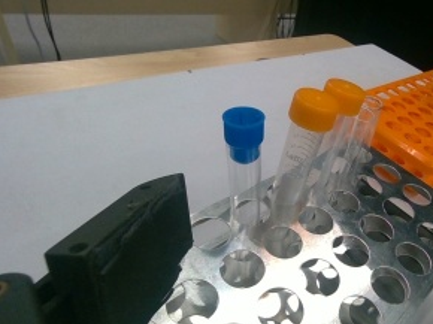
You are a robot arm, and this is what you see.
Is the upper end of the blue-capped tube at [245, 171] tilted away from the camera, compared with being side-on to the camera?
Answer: no
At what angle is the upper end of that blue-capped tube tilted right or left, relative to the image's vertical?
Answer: 2° left
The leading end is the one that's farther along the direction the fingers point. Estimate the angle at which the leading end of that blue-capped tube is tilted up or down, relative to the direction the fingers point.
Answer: 59° down
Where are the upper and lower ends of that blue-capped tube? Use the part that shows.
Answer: [243, 106] and [247, 234]
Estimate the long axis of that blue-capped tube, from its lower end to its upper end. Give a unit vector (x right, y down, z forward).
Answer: x=-0.08, y=-0.70, z=-0.71
